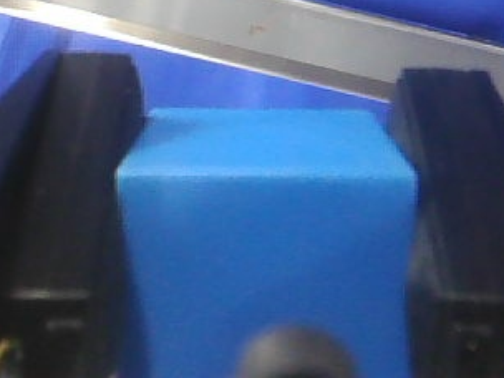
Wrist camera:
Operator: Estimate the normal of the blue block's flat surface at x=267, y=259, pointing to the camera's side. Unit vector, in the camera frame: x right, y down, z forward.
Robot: [0.02, 0.46, -0.89]
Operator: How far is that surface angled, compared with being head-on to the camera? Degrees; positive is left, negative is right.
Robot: -2
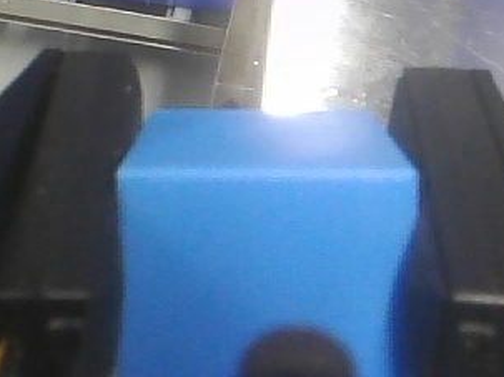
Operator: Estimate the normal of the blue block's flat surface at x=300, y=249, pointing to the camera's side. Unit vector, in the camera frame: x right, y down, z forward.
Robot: [0.08, 0.33, -0.94]
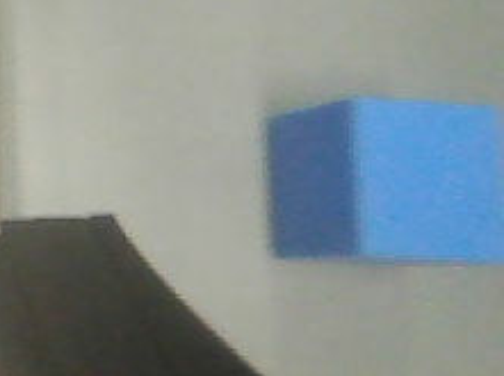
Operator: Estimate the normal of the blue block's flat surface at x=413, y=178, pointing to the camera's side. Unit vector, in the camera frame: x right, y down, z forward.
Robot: [0.54, -0.06, -0.84]
